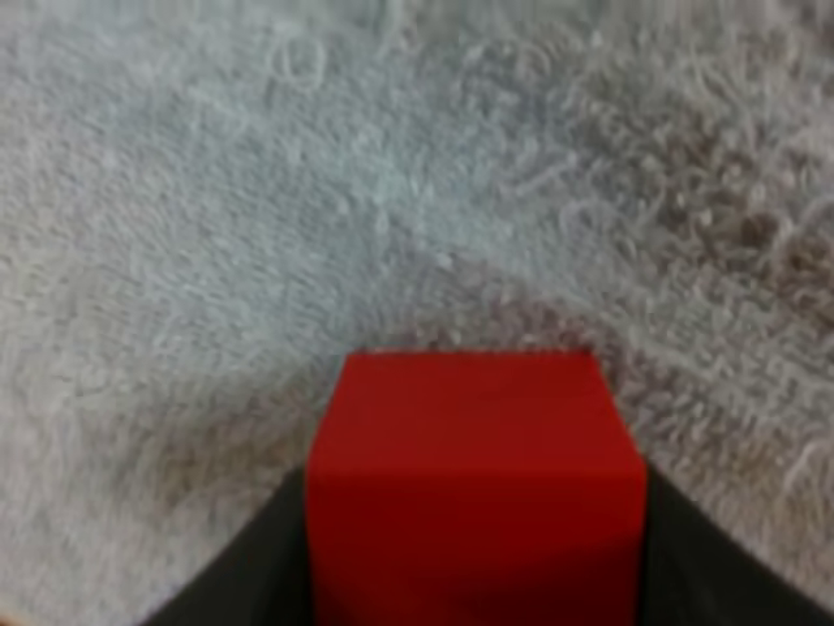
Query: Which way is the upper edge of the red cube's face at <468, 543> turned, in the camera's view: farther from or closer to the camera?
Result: closer to the camera
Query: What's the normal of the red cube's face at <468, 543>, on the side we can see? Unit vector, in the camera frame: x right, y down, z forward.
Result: (-0.05, 0.25, -0.97)
